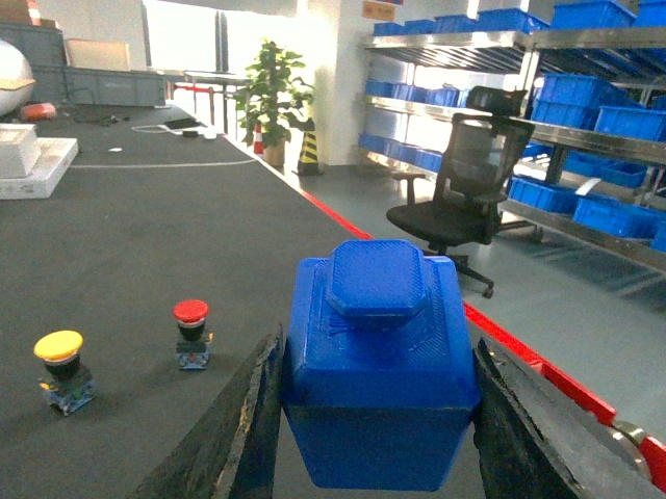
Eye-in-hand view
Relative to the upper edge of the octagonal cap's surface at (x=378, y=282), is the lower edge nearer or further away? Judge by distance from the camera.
nearer
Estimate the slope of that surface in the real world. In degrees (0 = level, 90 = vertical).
25°
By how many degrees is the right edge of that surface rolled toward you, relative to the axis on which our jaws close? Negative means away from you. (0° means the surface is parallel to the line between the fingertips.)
2
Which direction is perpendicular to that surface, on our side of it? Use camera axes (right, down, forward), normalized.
(-0.08, -0.68, -0.73)
